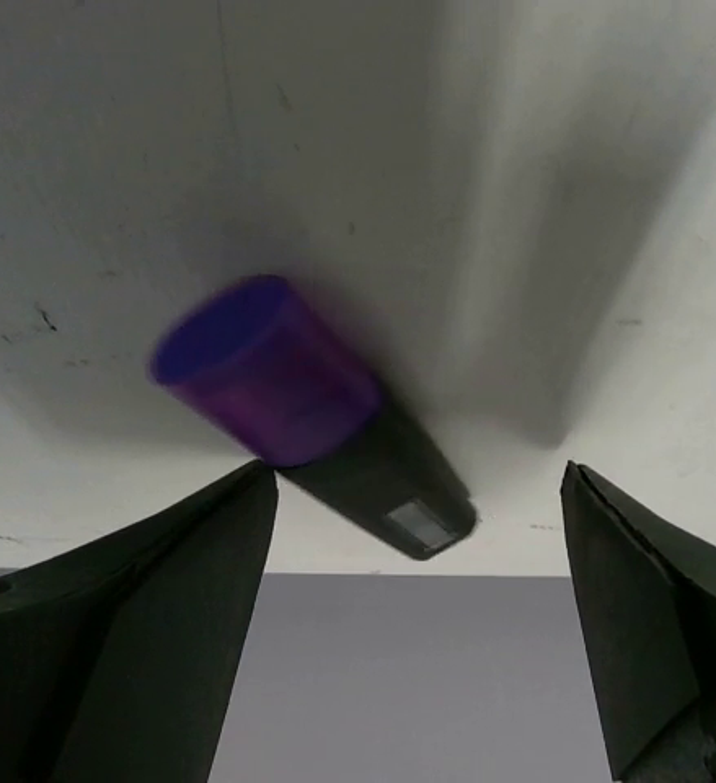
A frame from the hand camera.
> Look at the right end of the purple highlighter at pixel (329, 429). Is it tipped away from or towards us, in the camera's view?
Away from us
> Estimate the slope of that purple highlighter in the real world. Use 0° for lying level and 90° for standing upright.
1°
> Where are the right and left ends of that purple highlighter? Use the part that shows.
(459, 545) and (193, 308)
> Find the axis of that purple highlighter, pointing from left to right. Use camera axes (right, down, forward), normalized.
(0.45, 0.49, 0.75)
